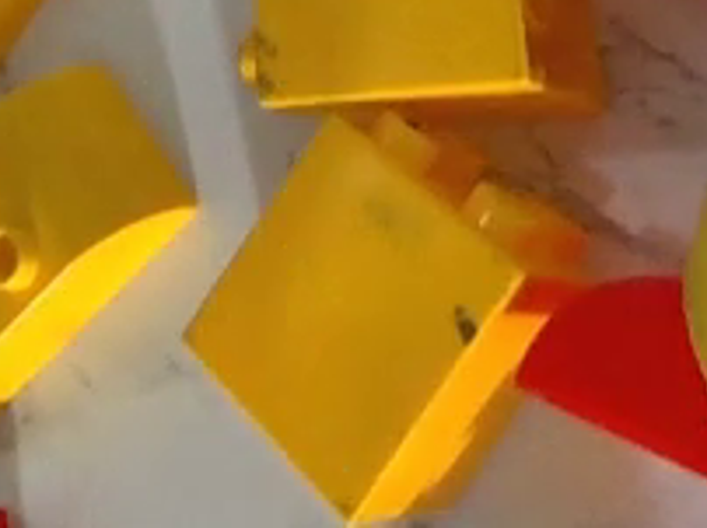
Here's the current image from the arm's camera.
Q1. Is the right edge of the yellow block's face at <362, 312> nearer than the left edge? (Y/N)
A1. Y

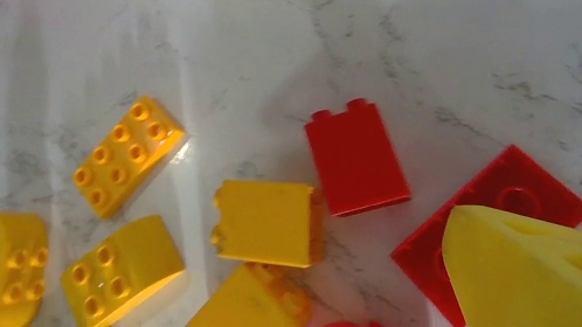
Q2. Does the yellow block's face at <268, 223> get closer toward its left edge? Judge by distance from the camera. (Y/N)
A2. N

